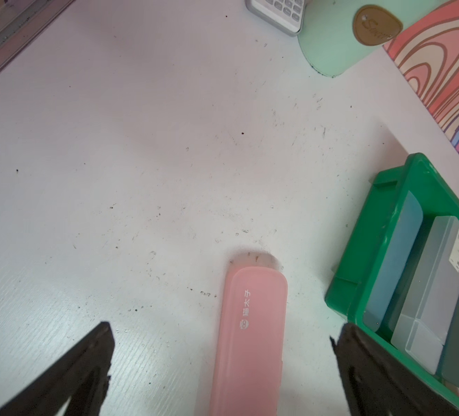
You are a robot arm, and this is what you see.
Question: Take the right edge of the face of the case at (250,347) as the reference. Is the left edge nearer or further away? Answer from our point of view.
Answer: Nearer

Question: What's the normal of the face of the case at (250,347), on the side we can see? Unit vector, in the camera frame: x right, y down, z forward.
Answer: (0.43, -0.13, -0.89)

